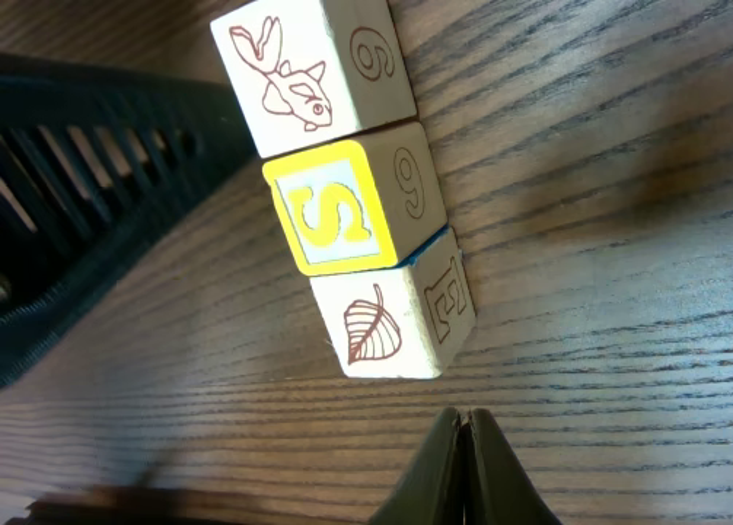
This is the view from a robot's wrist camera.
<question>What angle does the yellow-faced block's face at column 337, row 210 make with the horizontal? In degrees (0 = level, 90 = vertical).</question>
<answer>2°</answer>
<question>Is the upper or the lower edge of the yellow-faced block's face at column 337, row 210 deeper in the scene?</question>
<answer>lower</answer>
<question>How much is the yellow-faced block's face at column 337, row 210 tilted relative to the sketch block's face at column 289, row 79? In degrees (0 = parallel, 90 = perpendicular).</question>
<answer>2°</answer>
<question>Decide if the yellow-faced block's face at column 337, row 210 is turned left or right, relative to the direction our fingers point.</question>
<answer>left</answer>
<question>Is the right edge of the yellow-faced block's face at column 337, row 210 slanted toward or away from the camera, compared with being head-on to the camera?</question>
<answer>toward</answer>
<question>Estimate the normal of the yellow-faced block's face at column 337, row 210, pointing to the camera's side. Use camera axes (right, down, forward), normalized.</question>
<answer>[-0.49, 0.37, -0.79]</answer>
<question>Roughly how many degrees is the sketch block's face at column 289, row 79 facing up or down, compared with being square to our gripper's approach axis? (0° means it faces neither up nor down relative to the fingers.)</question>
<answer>up by 1°</answer>
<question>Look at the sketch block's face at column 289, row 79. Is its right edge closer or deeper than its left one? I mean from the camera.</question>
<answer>closer</answer>
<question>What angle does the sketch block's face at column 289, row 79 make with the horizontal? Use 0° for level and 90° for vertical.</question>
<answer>3°</answer>
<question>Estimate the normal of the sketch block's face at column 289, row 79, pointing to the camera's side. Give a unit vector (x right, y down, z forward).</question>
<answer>[-0.46, 0.38, -0.80]</answer>
